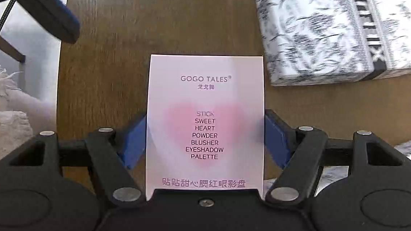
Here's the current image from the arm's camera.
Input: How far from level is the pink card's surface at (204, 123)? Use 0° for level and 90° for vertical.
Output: 3°
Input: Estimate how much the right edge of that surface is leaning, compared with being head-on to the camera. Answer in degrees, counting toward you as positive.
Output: -3
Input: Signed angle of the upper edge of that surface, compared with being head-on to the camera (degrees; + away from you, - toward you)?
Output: 7
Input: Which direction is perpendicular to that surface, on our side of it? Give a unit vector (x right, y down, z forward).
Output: [0.05, -0.14, -0.99]
